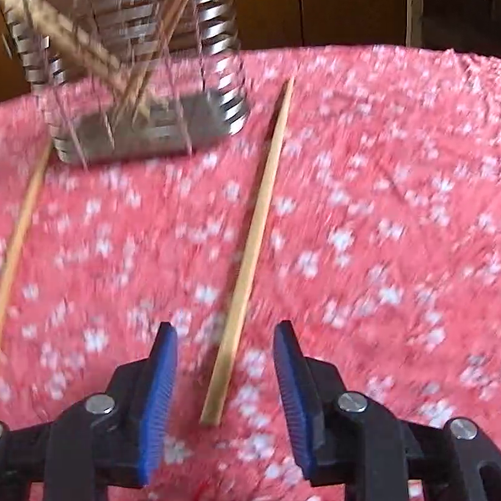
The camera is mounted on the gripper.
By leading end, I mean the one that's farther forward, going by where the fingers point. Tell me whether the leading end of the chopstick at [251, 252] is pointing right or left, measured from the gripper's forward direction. right
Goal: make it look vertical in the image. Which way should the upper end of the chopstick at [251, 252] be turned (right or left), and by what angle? turn it left by 13 deg
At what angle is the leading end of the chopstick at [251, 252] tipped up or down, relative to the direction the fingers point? up by 36 deg
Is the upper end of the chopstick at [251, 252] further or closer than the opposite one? further
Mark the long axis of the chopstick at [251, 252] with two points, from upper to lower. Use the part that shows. [290, 77] and [208, 426]
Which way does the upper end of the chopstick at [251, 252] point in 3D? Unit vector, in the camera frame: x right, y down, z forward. [0.18, -0.77, 0.61]
